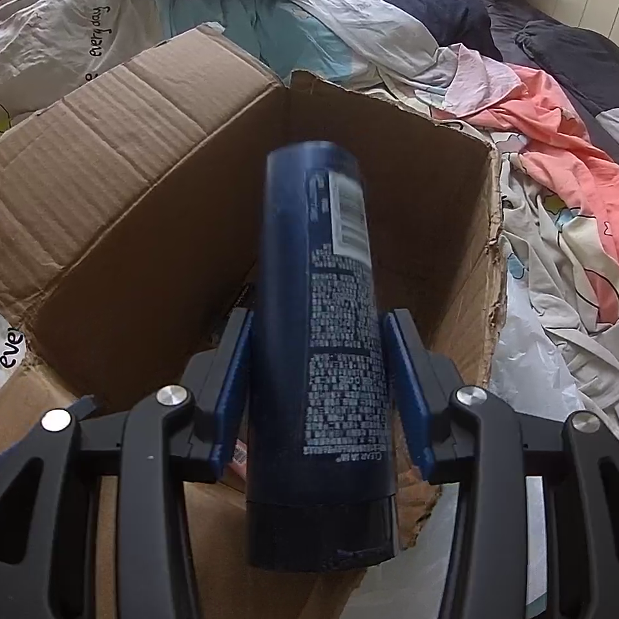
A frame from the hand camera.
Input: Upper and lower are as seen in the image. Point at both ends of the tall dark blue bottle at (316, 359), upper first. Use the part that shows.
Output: (308, 142) and (326, 570)
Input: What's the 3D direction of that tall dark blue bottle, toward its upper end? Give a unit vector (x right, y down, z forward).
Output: (-0.03, -0.95, 0.31)
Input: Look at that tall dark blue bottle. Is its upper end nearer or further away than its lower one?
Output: Further away.
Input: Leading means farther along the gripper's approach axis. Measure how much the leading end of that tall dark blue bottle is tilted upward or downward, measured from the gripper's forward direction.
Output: 45° up.
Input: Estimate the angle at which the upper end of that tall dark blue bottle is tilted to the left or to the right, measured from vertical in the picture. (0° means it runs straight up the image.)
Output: 2° left.
